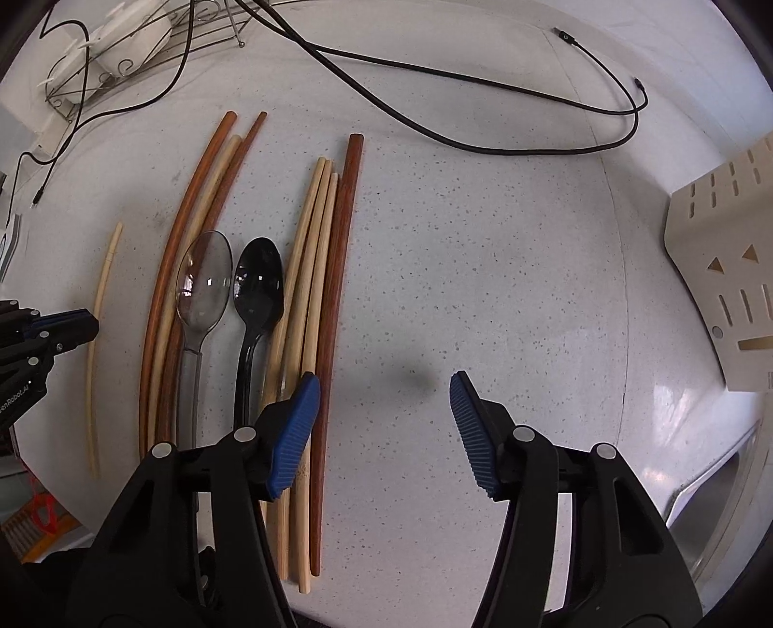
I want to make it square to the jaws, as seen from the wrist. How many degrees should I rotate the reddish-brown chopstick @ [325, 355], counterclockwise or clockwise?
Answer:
turn it counterclockwise by 6 deg
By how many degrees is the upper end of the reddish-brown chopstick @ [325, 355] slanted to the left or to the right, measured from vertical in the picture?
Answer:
to the right by 5 deg
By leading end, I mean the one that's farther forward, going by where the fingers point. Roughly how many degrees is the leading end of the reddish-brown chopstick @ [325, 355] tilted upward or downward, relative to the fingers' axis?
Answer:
upward by 67 deg
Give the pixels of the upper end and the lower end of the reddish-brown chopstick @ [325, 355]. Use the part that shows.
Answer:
[358, 133] and [315, 575]
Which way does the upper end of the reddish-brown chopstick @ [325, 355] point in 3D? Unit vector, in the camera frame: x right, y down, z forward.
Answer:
(0.09, -0.99, 0.10)
